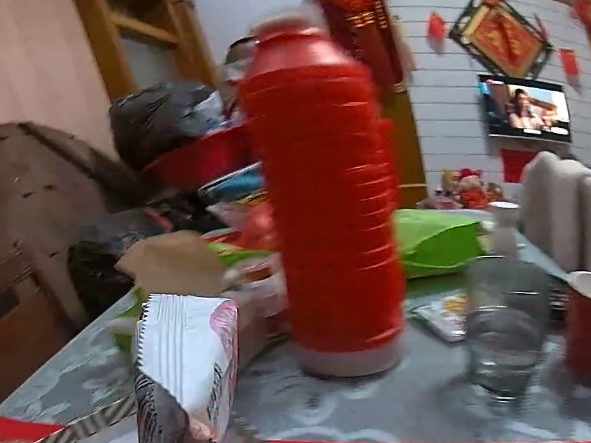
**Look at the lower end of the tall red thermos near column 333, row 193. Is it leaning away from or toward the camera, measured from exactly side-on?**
away

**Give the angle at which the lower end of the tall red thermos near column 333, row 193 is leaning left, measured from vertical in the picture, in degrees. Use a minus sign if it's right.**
-12

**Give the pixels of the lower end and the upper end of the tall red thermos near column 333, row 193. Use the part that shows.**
column 356, row 377 and column 281, row 18

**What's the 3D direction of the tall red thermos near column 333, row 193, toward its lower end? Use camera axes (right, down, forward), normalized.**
x=0.18, y=0.97, z=0.19

